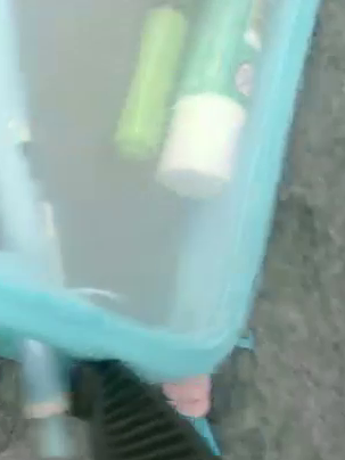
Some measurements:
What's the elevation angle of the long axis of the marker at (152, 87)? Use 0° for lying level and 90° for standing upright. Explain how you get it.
Ends: upper (171, 8); lower (135, 158)
Axis, lower to upper (right, down, forward): x=0.22, y=-0.97, z=0.08
Up: x=0.34, y=-0.01, z=-0.94
Result: 0°
